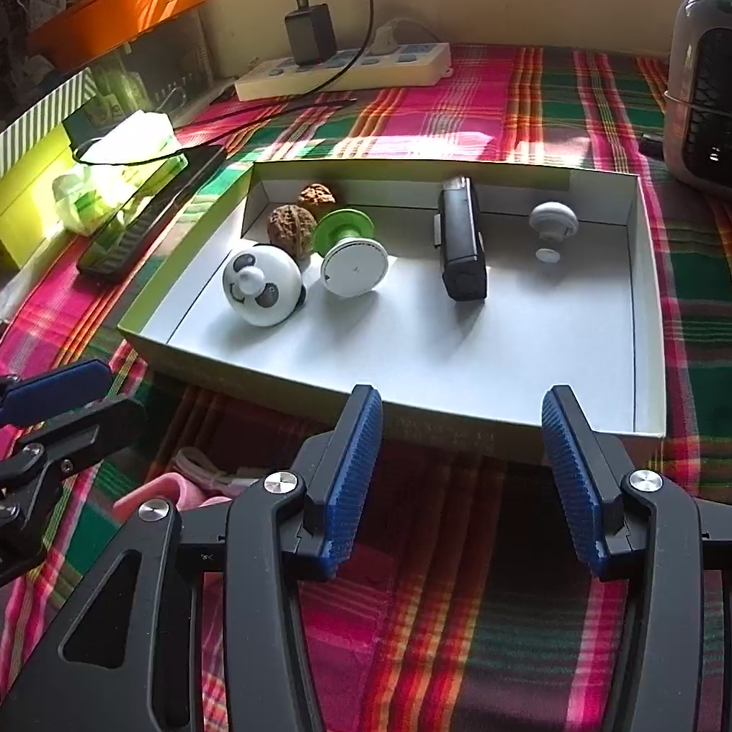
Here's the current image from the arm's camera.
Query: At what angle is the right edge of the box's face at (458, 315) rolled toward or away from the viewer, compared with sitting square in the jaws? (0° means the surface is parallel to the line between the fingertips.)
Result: toward by 5°
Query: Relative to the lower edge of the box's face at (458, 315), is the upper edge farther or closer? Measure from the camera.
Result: farther
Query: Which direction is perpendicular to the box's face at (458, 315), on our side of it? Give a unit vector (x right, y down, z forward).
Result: (-0.25, -0.52, -0.82)
